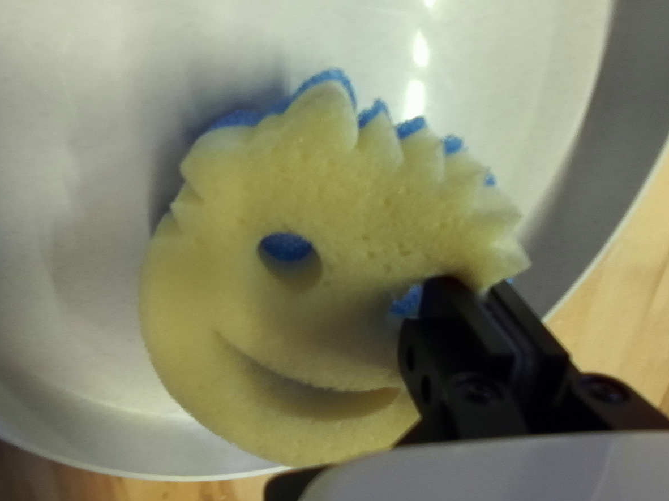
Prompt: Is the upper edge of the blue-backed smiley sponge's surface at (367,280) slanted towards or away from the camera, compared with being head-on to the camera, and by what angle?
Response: 25° towards

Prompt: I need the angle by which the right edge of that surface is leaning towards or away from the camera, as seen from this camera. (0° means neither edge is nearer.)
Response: 0°

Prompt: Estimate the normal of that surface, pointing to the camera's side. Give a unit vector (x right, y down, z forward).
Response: (-0.05, 0.38, -0.92)

